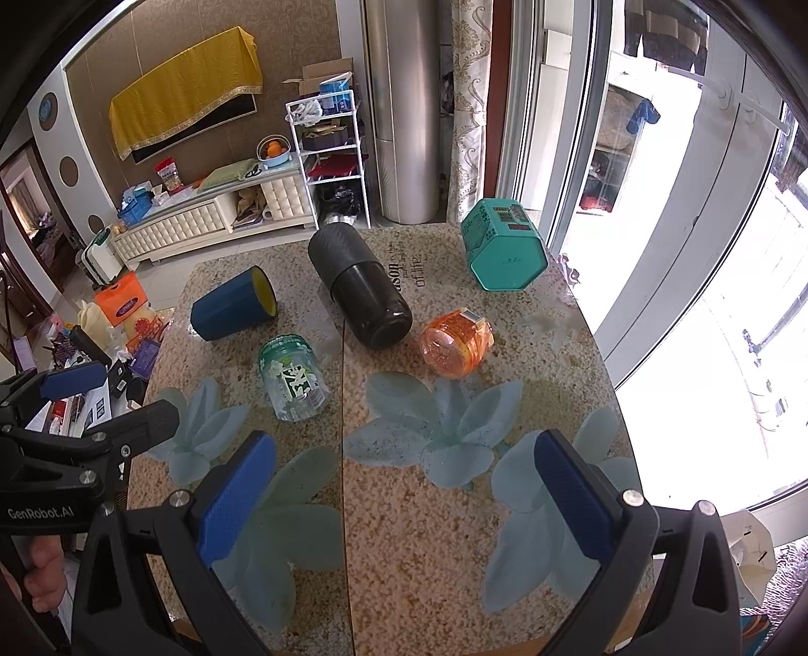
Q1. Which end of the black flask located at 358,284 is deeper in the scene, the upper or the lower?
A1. upper

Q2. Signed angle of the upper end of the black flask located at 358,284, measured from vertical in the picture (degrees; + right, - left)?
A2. -31

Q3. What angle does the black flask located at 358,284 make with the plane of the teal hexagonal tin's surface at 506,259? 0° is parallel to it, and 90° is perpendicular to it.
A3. 62°

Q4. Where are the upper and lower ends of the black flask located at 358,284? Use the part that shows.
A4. 322,223 and 394,345

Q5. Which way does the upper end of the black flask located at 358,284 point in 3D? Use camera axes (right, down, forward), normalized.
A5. (-0.49, -0.77, 0.40)

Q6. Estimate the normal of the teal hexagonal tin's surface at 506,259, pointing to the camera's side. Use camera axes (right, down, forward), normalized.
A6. (0.05, 0.81, -0.58)

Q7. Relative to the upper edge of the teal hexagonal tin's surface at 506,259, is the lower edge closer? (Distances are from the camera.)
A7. nope

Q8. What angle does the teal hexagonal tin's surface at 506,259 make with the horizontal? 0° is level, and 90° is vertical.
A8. 89°

